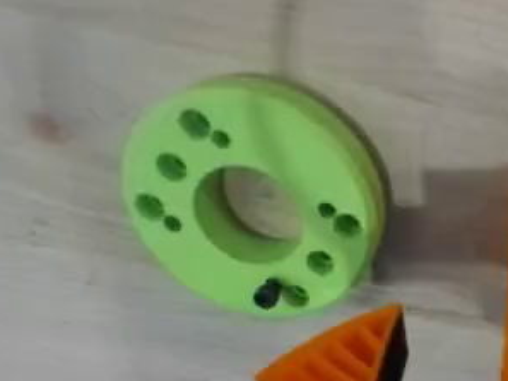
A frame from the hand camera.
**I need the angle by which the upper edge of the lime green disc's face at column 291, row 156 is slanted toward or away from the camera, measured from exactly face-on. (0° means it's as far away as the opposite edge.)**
21° toward

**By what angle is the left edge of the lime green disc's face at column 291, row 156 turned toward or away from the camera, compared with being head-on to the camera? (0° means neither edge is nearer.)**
21° away

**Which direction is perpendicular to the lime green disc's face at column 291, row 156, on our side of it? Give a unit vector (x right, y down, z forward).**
[-0.37, 0.38, -0.84]

